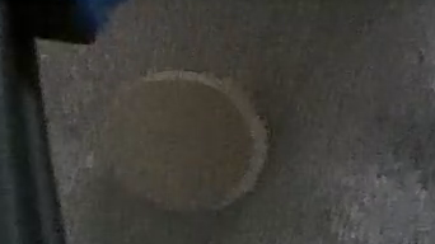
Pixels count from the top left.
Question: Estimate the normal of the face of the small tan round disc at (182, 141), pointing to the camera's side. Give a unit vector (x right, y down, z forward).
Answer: [-0.28, 0.09, -0.95]

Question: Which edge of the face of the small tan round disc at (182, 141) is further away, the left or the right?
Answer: The left edge.

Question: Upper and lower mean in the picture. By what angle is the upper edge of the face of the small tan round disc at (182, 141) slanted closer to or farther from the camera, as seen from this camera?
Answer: Closer to the camera by 7°.

